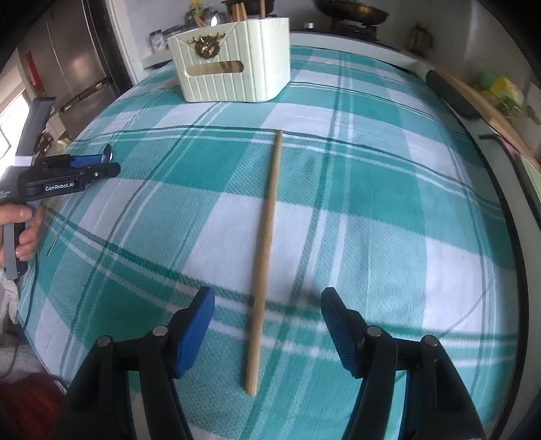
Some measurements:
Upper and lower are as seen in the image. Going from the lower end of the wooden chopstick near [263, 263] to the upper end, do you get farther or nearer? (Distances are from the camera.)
farther

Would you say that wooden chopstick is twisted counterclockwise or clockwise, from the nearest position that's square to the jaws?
clockwise

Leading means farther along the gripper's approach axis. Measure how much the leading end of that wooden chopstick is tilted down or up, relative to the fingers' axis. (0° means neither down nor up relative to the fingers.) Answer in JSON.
{"direction": "up", "degrees": 47}

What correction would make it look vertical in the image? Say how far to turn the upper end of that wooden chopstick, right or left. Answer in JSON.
{"turn": "left", "degrees": 7}

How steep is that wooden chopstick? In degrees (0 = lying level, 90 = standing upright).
1 degree

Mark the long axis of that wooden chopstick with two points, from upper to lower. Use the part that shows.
[279, 129] and [248, 395]

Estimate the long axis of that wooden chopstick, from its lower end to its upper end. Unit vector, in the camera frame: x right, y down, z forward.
[0.09, -0.84, 0.53]

